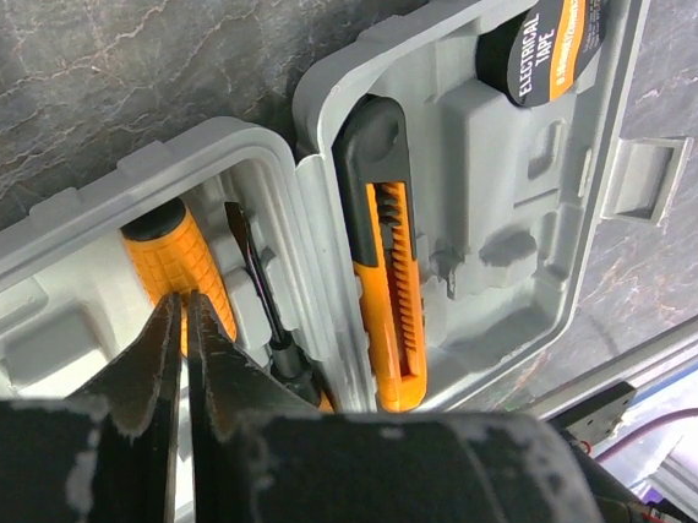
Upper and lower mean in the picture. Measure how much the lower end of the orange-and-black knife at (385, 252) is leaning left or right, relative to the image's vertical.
8 deg right

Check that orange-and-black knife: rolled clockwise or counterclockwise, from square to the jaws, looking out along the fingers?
Counterclockwise

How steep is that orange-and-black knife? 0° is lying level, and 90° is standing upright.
8 deg

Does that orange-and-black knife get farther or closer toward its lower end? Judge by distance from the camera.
Farther

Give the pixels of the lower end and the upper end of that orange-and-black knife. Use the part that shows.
(405, 410) and (364, 100)

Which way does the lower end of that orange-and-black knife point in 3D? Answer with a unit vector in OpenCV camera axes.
[0.13, 0.79, 0.60]

